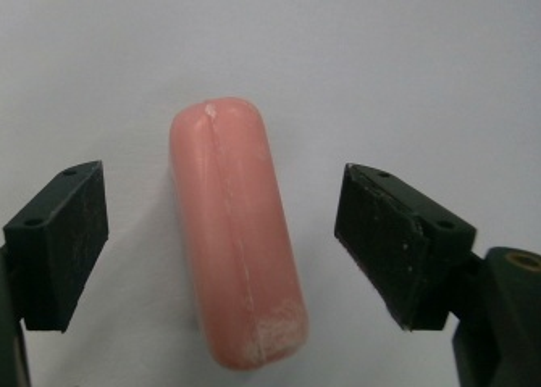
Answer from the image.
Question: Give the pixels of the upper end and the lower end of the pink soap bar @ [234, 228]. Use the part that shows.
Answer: [205, 101] and [264, 366]

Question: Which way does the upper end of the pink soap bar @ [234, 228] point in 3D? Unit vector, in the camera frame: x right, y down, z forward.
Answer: (-0.23, -0.97, 0.12)

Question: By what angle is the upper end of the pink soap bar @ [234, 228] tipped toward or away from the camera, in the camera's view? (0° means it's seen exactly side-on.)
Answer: 3 deg away

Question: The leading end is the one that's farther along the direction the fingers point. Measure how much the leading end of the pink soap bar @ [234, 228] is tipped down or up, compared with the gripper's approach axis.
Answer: 63 deg up

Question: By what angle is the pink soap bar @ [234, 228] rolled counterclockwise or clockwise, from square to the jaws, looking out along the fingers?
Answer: 13 deg counterclockwise

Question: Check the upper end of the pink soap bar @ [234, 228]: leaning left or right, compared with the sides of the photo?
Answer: left

